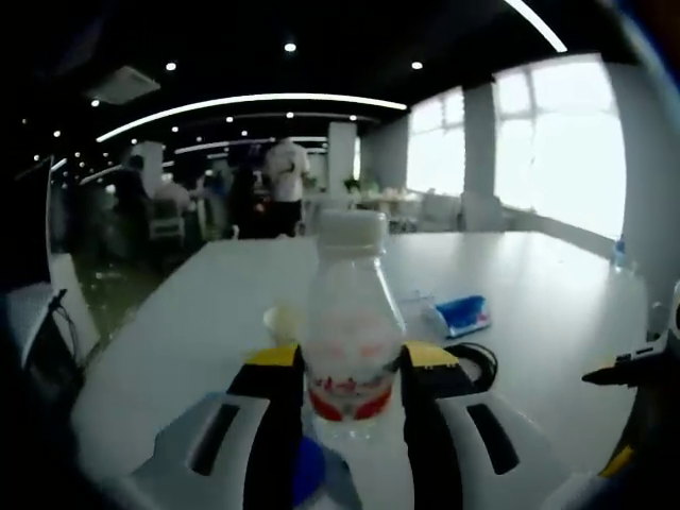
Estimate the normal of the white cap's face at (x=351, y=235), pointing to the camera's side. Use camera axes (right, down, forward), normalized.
[-0.09, 0.15, -0.99]
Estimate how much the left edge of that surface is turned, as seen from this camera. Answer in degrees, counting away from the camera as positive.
2
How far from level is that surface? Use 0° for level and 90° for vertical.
80°
